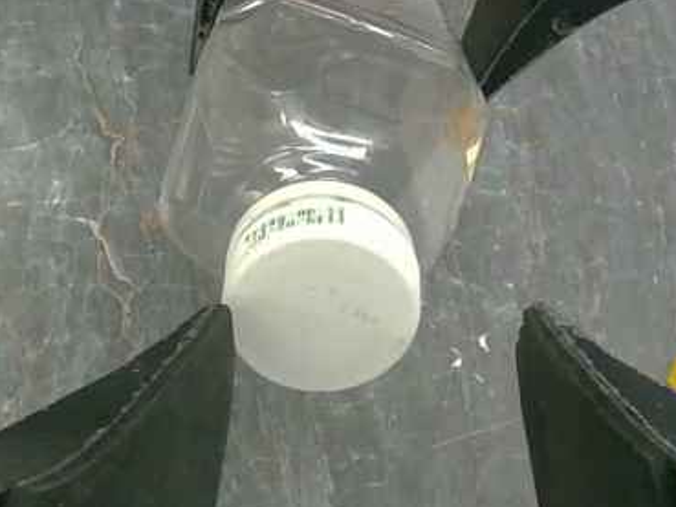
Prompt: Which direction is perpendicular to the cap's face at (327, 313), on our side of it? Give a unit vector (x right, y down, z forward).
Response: (0.04, 0.49, -0.87)

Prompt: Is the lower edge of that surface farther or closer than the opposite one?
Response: Farther

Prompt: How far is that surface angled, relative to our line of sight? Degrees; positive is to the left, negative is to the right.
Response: -2

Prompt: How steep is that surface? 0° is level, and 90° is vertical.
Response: 50 deg

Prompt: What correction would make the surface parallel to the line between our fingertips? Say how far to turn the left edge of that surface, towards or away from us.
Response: Turn it away from us by 5 deg

